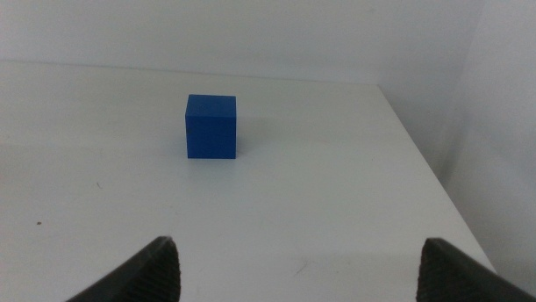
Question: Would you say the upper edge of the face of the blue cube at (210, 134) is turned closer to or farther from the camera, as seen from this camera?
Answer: Closer to the camera

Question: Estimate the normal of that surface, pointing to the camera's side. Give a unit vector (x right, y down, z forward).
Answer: (0.07, 0.54, -0.84)

